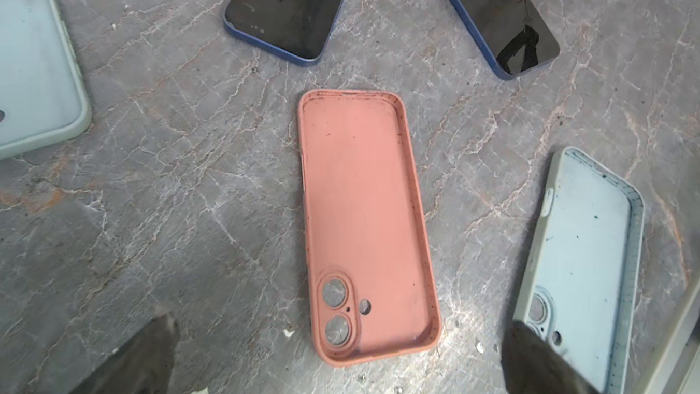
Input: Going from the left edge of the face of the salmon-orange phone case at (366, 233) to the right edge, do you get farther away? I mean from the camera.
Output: yep
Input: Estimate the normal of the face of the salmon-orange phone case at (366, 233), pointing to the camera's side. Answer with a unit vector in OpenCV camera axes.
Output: x=0.27, y=-0.21, z=-0.94
